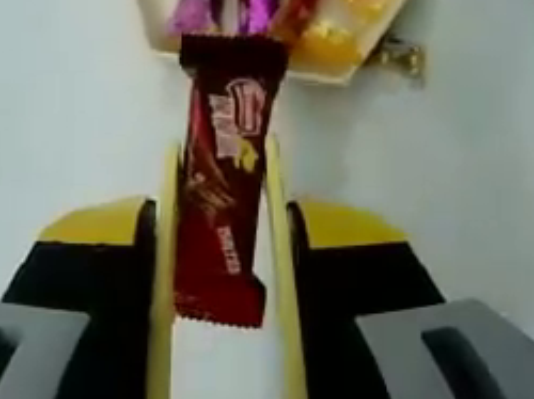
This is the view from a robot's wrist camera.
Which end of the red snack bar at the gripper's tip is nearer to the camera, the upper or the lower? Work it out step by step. Ends: upper (232, 34); lower (208, 323)
Axis, lower to upper (right, down, forward): [0.04, -0.99, 0.13]
Result: Lower.
